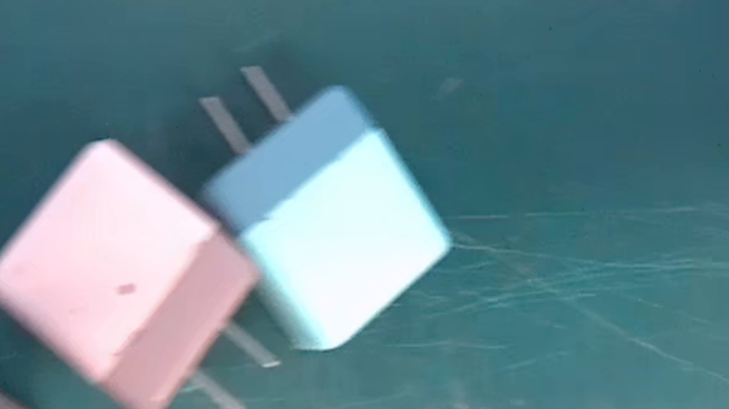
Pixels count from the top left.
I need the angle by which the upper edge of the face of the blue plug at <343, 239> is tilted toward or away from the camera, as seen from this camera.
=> 5 degrees away.
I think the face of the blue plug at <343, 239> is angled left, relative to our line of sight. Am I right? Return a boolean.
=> False
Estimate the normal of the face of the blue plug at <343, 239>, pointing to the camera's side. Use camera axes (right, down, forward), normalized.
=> (0.35, -0.12, -0.93)
